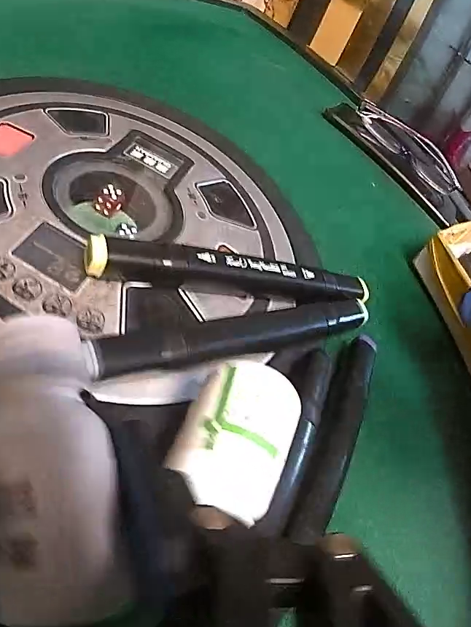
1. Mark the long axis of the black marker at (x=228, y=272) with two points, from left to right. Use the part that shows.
(x=84, y=255) and (x=368, y=293)
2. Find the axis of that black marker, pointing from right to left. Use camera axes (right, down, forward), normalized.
x=-0.84, y=-0.08, z=-0.53
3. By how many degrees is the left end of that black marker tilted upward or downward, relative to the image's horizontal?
8 degrees upward
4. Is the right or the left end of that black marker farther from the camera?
the right end
